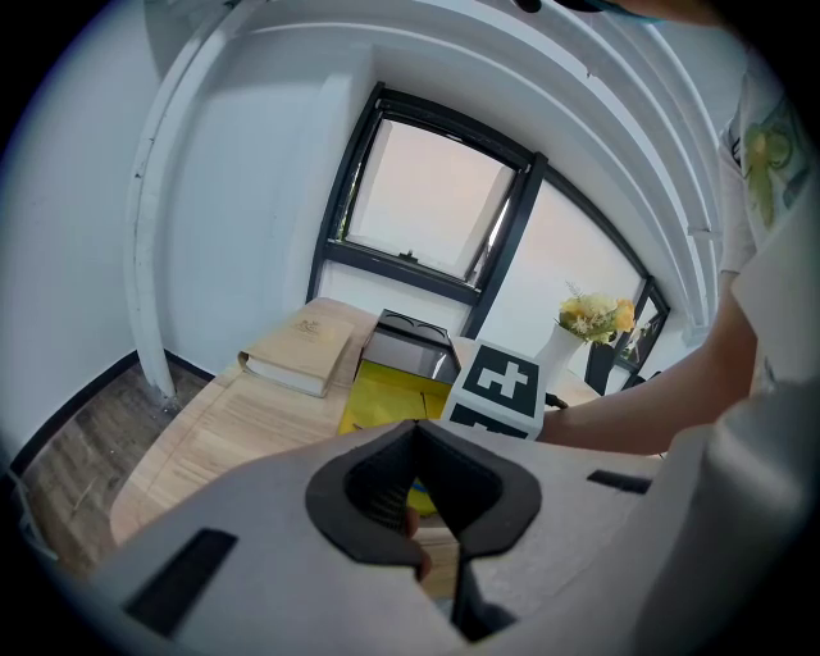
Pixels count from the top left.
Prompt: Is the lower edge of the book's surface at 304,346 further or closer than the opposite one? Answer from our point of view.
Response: closer

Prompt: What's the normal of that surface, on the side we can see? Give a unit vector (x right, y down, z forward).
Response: x=0.30, y=-0.88, z=-0.37

